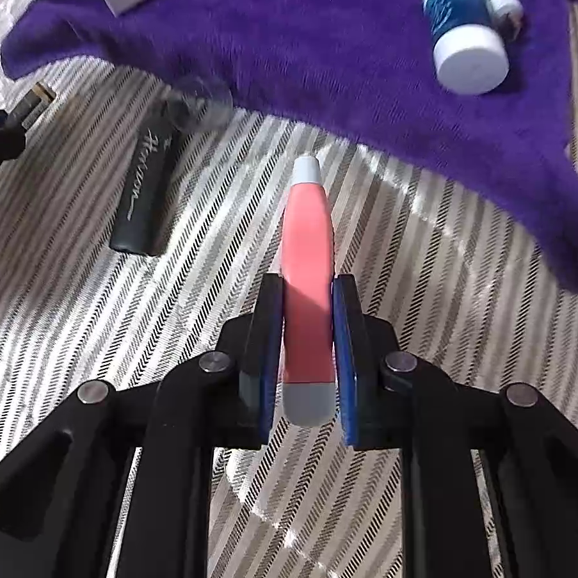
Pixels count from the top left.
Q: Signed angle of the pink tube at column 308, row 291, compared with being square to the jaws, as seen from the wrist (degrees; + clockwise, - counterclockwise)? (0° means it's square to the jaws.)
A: -1
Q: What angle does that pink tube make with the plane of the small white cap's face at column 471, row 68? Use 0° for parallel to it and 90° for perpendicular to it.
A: 84°
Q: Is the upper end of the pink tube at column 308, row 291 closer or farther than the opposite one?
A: Farther
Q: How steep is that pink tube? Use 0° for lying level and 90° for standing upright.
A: 1°
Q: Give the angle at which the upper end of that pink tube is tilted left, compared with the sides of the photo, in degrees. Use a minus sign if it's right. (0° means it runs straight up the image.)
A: 1
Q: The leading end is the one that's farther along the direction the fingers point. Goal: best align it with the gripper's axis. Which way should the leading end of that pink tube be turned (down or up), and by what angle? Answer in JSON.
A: {"turn": "down", "degrees": 48}
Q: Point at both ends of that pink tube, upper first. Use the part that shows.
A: column 306, row 155 and column 310, row 426
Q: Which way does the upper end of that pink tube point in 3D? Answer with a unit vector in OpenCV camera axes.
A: (0.00, -0.98, 0.20)
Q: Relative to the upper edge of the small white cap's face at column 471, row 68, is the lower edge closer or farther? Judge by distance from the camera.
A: Farther
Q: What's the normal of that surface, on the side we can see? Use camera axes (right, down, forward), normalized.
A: (-0.11, 0.97, -0.23)
